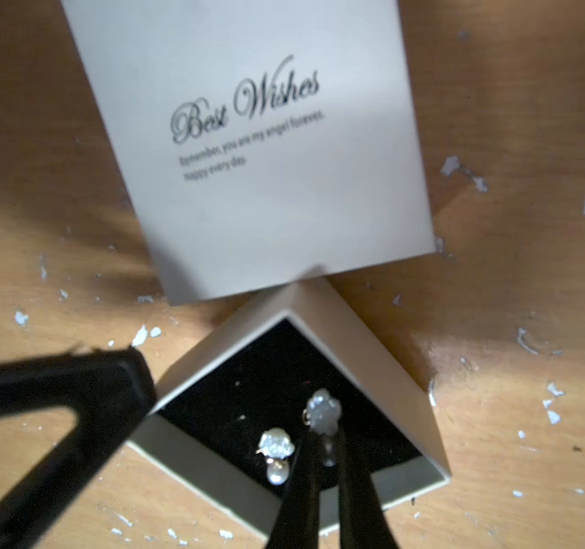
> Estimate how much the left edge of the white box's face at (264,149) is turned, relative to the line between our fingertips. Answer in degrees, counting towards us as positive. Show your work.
Normal (right, down, forward): (-0.29, 0.26, -0.92)
Line between the fingertips: (1.00, 0.01, -0.08)
Result: -12
